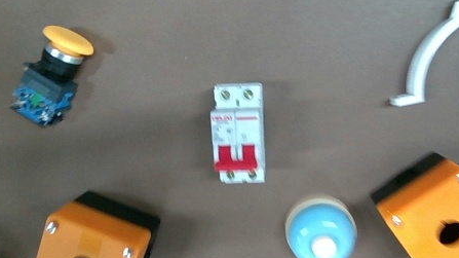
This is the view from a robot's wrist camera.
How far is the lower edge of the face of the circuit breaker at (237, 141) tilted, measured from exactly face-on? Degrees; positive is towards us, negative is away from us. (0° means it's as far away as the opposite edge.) -4
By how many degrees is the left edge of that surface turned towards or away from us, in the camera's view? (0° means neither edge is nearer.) 6° away from us.
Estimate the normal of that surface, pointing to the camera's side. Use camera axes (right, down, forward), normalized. [-0.12, 0.04, -0.99]
